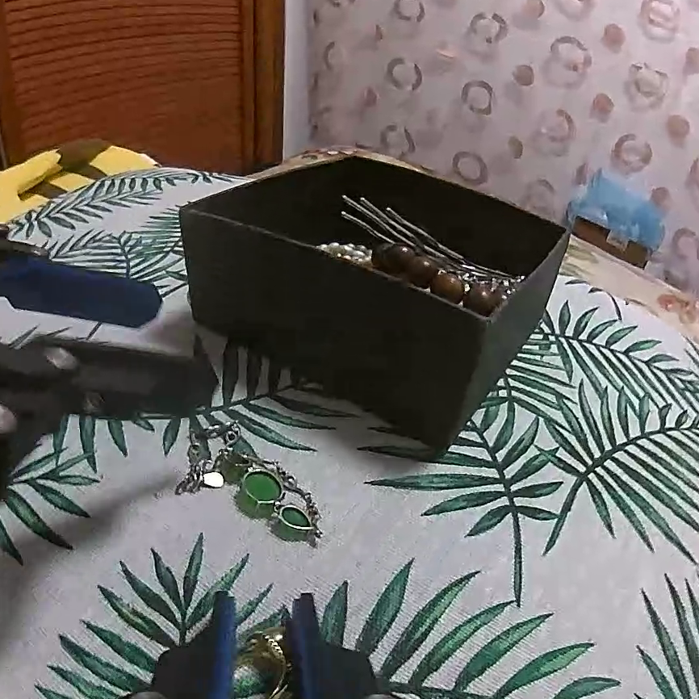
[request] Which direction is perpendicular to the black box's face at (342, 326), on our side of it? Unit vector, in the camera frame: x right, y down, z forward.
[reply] [-0.56, 0.46, -0.69]
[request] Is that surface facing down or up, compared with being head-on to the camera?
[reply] Down.
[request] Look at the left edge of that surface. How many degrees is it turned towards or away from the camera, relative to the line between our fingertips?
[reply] 41° away.
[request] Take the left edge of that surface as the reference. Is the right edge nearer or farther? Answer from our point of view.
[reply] Nearer.
